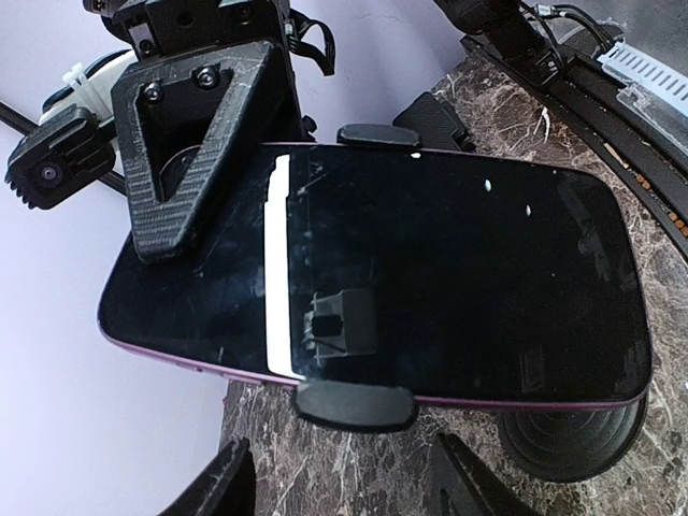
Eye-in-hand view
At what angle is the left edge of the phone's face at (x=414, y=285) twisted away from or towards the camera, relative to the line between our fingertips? 5° away
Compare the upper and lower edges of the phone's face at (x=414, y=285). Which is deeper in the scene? upper
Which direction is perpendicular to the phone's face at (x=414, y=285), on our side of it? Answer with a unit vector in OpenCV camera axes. x=-0.08, y=-0.46, z=-0.88
